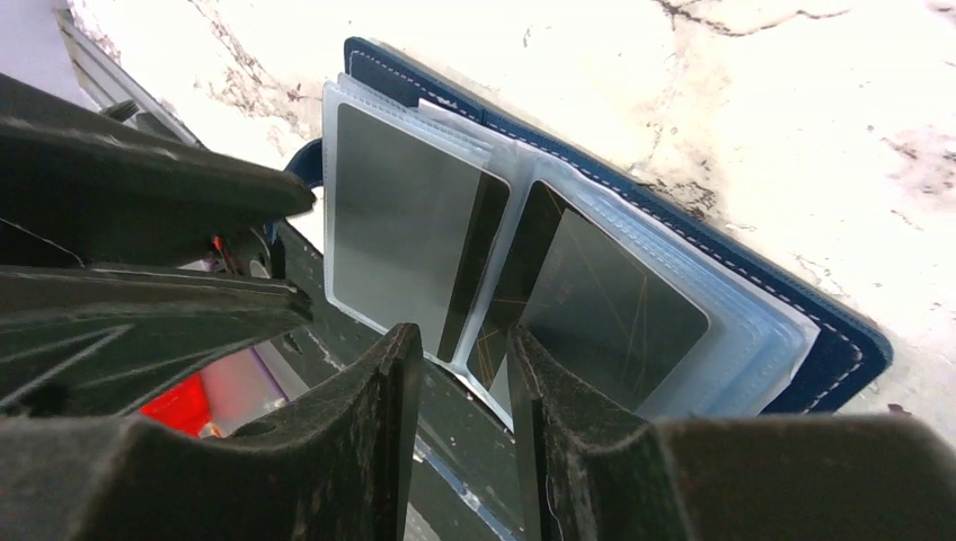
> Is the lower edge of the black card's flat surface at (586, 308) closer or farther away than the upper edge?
farther away
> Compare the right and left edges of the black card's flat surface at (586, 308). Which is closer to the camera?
the right edge
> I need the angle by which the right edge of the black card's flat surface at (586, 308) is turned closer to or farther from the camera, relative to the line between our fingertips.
44 degrees closer to the camera
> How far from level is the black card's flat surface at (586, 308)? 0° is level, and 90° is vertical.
2 degrees
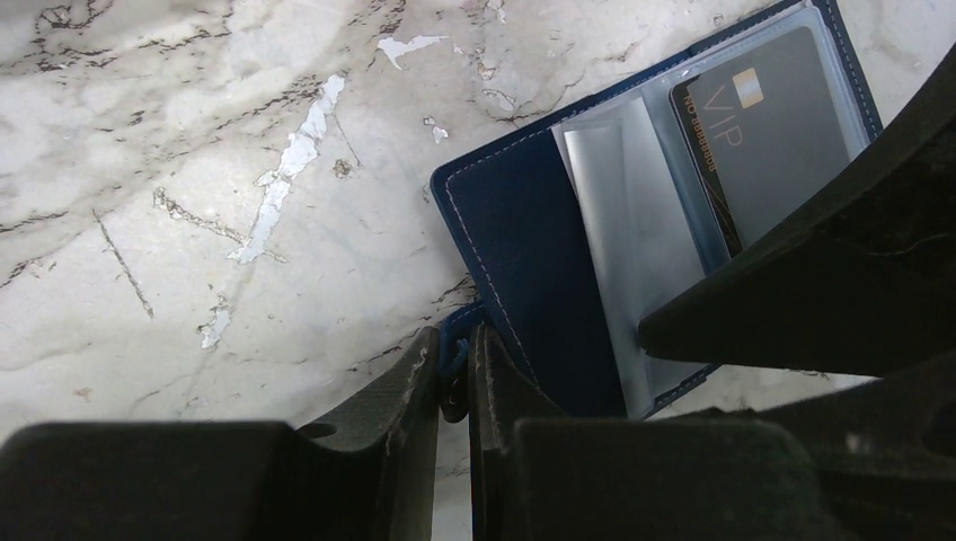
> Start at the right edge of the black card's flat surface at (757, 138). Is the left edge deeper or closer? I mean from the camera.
closer
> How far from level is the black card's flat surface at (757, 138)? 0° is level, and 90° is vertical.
3 degrees
